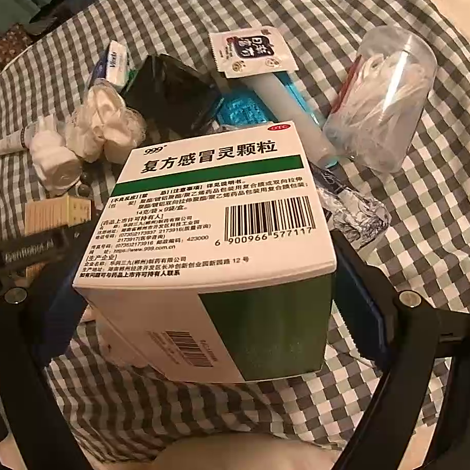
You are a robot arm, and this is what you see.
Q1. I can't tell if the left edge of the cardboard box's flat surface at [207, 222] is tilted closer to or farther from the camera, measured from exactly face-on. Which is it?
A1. Farther.

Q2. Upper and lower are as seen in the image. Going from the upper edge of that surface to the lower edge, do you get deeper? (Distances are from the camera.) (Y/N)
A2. N

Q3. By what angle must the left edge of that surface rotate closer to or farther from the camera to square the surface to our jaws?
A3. Turn it closer to the camera by 12°.

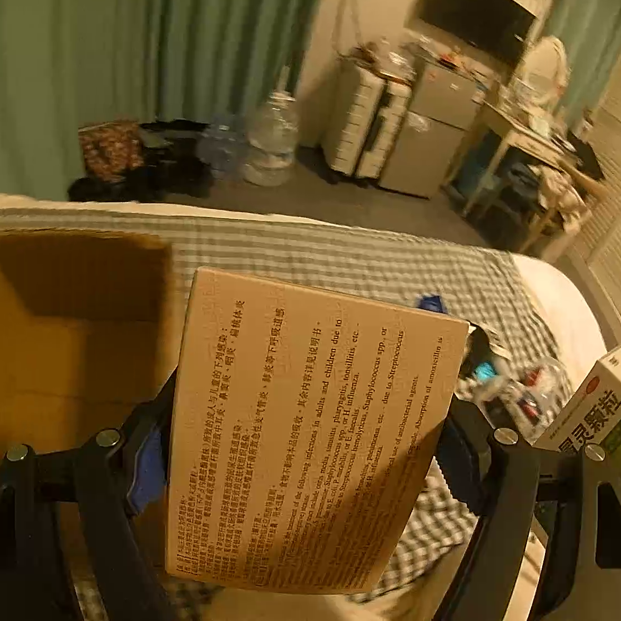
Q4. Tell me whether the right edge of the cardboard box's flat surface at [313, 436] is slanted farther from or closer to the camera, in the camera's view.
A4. Farther.

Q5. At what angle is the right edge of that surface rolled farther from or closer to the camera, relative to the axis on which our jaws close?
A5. Farther by 6°.

